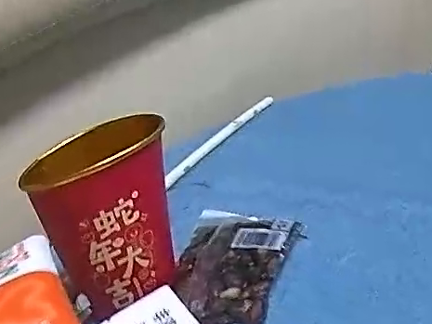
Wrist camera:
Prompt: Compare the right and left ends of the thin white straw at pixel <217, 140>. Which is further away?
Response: right

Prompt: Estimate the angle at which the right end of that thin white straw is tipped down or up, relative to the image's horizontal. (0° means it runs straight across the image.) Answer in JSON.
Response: {"direction": "up", "degrees": 39}

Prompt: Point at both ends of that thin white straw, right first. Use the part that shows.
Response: <273, 98> and <163, 185>

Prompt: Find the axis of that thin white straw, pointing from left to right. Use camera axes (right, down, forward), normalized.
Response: x=0.45, y=-0.41, z=0.79

